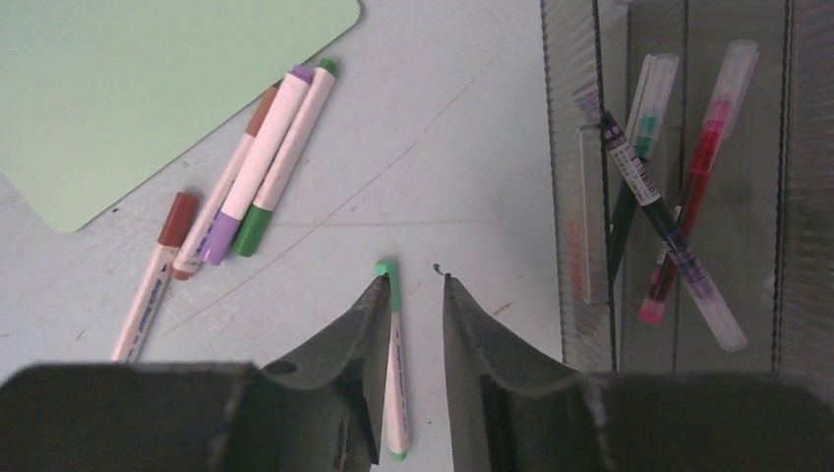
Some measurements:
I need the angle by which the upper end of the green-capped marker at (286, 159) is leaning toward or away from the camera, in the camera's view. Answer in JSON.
{"direction": "none", "degrees": 0}

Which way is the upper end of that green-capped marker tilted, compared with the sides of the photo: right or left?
right

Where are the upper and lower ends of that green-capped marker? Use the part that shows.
(333, 61) and (240, 255)

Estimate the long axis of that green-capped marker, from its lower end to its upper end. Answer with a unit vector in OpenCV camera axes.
[0.44, -0.90, -0.03]

